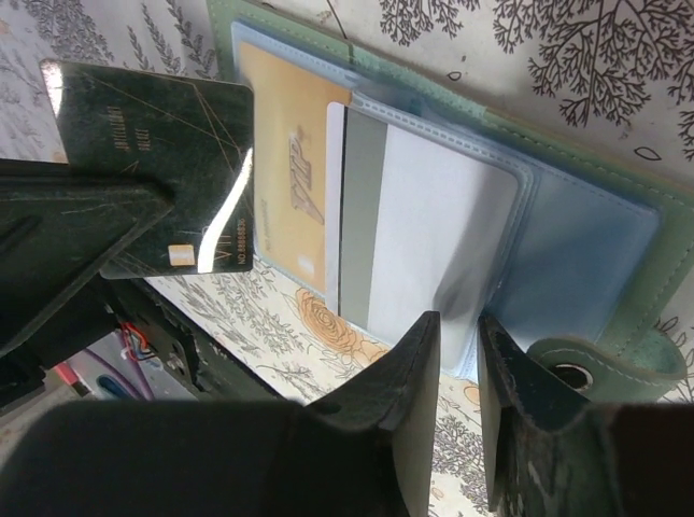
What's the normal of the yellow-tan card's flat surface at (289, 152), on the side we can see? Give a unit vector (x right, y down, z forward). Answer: [-0.67, 0.43, -0.60]
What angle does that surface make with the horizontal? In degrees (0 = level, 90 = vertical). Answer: 5 degrees
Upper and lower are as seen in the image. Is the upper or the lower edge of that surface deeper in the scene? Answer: the lower edge
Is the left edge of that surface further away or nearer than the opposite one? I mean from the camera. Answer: further away
